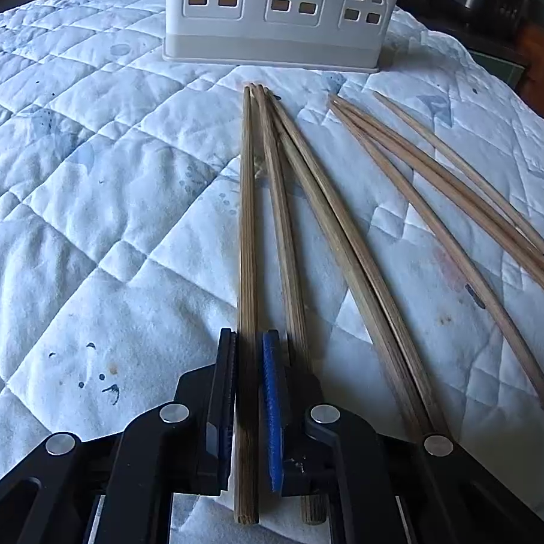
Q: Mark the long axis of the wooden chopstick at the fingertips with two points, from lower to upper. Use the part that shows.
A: (247, 523) and (247, 86)
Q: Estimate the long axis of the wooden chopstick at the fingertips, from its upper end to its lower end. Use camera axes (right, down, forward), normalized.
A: x=0.04, y=0.82, z=-0.57
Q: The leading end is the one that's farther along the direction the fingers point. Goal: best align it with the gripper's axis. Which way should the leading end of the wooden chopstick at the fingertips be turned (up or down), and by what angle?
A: turn it 36 degrees down
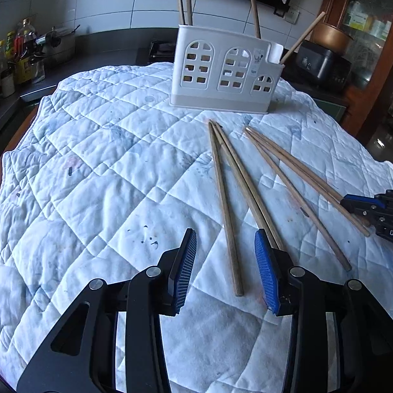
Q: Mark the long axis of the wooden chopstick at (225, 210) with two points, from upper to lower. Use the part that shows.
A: (210, 123) and (240, 296)
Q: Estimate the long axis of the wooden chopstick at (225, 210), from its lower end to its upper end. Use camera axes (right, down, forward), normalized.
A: x=-0.05, y=-0.79, z=0.62
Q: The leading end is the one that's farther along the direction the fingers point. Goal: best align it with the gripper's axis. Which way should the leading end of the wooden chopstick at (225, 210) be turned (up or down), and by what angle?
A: turn it 34 degrees down
